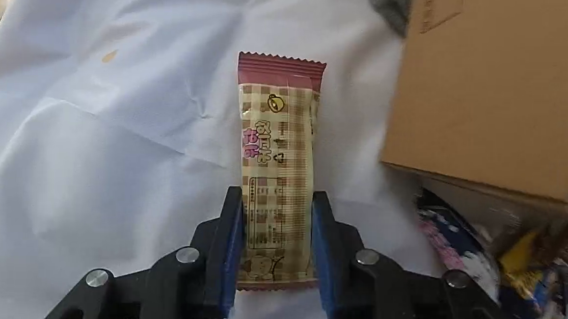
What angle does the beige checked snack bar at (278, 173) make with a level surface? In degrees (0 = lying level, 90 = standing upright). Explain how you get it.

Ends: upper (283, 53); lower (272, 291)
Axis, lower to upper (right, down, forward): [0.04, -1.00, 0.02]
Up: [0.15, -0.12, -0.98]
Result: 6 deg

